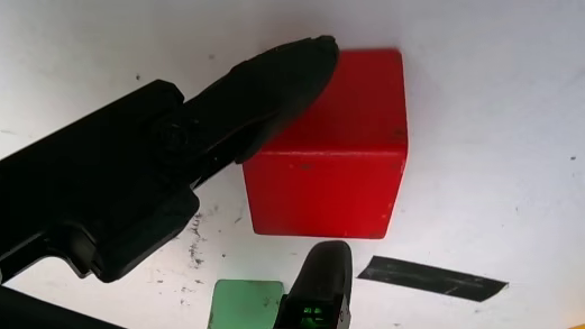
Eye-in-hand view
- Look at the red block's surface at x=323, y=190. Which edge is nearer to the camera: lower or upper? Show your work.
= Normal (right, down, forward): (-0.09, 0.71, -0.70)
Result: The upper edge
